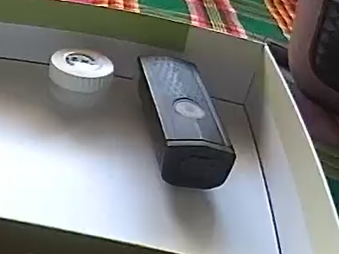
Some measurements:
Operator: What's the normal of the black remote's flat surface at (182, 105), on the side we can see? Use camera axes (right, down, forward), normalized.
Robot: [0.20, -0.81, -0.56]
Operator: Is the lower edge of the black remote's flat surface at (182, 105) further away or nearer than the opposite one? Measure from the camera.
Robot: nearer
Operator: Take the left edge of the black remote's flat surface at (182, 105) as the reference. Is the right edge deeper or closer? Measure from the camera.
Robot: deeper
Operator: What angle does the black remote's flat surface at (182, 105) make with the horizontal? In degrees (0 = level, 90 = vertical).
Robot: 3 degrees
